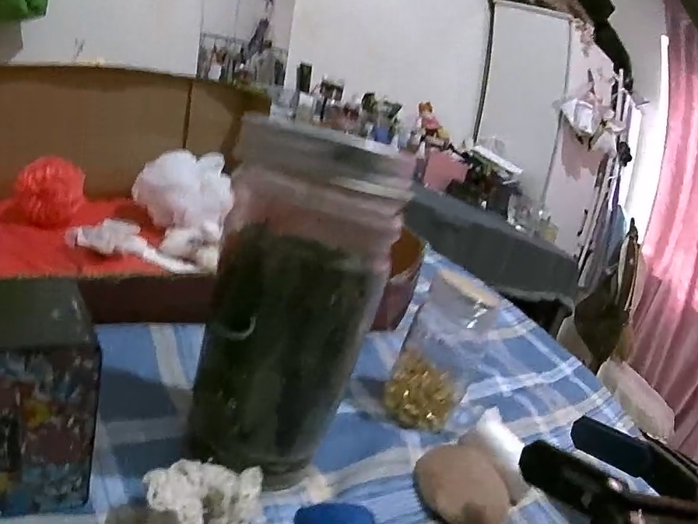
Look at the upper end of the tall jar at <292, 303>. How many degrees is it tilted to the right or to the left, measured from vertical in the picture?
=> right by 16 degrees
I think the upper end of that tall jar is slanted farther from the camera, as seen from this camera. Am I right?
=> no
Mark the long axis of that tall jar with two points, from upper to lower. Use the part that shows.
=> <334, 128> and <234, 476>
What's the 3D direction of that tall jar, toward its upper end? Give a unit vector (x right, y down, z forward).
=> (0.31, -0.92, -0.24)
